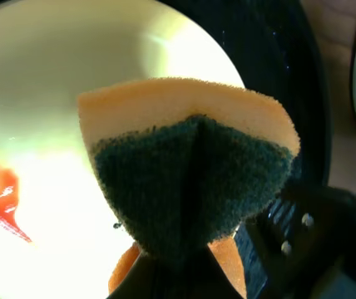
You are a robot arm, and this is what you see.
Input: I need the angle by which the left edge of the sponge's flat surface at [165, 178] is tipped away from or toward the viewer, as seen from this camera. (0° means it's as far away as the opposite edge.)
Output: Toward by 4 degrees
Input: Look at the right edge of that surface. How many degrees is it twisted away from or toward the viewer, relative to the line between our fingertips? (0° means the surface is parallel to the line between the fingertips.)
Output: Away by 6 degrees
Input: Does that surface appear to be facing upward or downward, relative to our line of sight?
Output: Down
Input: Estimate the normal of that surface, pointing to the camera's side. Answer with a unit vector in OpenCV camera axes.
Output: x=0.11, y=0.31, z=-0.94
